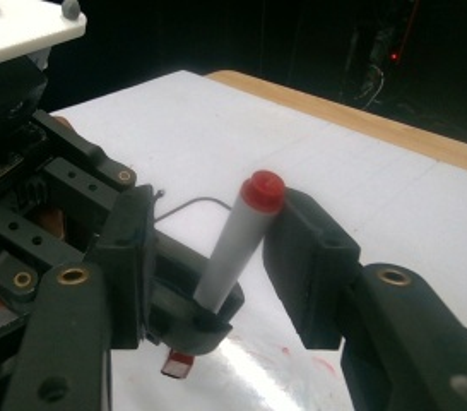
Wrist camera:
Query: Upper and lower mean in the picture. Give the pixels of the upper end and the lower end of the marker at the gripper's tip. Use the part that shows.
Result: (278, 174) and (202, 306)
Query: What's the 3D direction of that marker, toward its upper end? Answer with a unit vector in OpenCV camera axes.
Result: (0.41, -0.78, -0.48)
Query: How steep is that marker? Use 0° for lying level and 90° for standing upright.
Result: 68°.
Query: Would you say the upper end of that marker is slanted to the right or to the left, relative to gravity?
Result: Right.
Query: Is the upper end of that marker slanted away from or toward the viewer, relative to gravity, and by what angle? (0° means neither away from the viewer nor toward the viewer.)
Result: Away by 7°.
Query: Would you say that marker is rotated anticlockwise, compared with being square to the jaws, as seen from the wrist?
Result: No.
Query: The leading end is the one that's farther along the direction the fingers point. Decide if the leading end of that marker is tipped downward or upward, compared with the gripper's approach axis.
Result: Down.
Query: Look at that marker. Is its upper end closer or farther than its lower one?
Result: Closer.
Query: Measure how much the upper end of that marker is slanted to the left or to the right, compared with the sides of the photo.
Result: Right by 30°.
